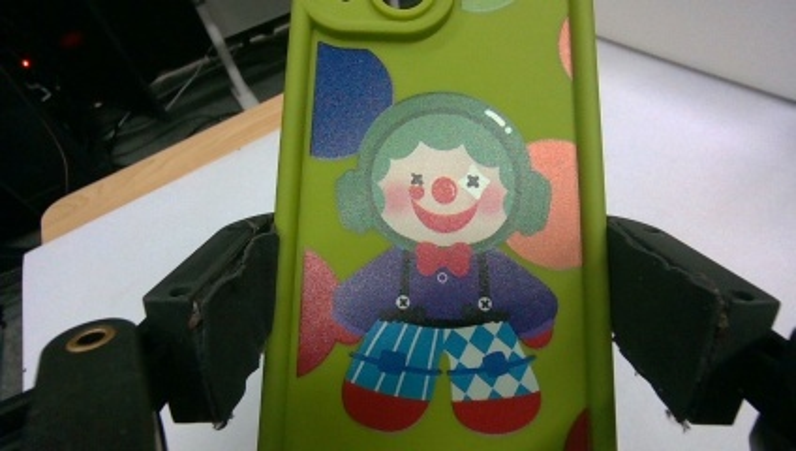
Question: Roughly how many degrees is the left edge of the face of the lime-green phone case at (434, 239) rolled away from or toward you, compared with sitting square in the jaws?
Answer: 1 degree away

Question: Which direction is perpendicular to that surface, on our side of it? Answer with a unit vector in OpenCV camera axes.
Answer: (-0.02, -0.16, -0.99)

